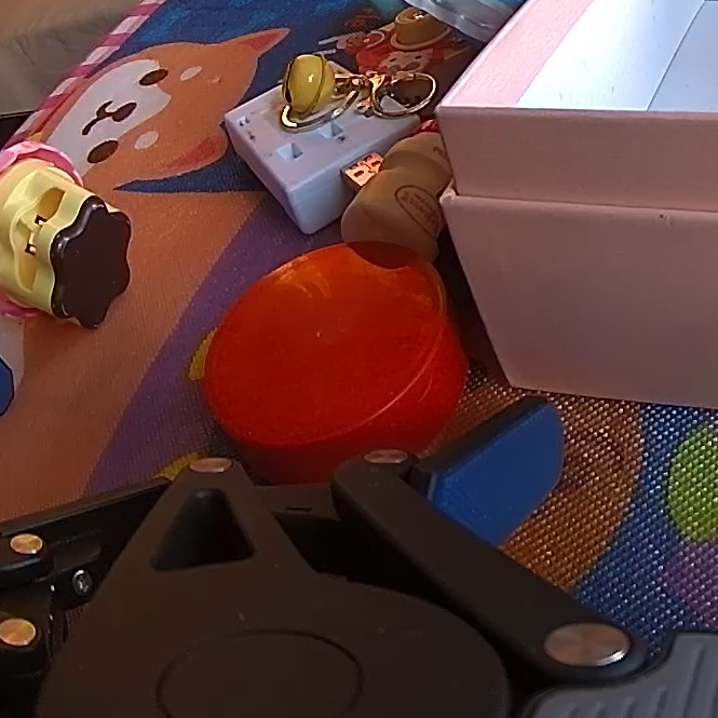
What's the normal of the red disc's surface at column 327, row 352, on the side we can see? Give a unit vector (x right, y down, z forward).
[-0.37, -0.65, -0.66]
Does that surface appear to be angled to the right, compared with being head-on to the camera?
No
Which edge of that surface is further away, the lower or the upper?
The upper edge
